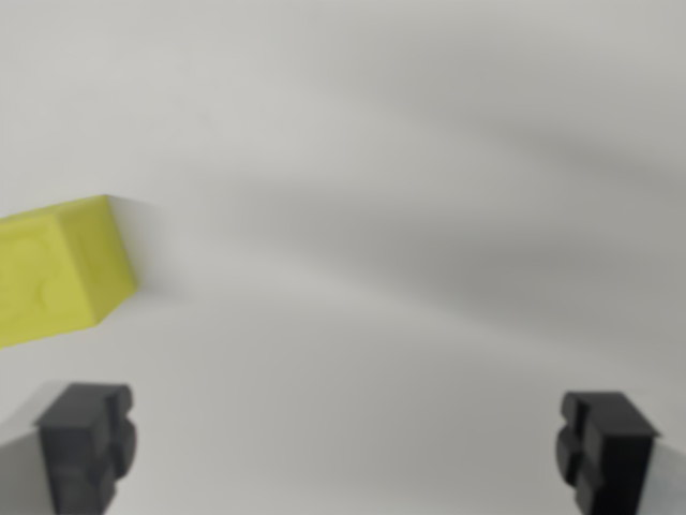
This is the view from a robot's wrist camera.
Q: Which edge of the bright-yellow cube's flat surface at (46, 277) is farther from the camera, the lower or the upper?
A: the lower edge
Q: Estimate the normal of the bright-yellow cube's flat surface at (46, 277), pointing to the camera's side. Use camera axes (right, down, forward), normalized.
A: [-0.04, 0.21, -0.98]
